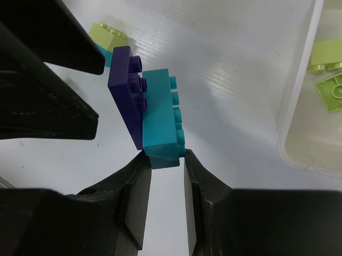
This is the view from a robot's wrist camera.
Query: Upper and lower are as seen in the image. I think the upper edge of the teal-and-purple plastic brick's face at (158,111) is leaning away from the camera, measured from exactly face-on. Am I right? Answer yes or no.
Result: Yes
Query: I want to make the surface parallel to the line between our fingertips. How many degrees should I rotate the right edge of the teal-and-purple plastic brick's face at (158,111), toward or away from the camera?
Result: Turn it 1° away from the camera
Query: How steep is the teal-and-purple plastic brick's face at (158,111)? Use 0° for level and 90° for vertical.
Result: 46°
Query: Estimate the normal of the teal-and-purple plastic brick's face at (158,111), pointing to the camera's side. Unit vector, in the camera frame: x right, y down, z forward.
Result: [-0.05, -0.58, -0.81]
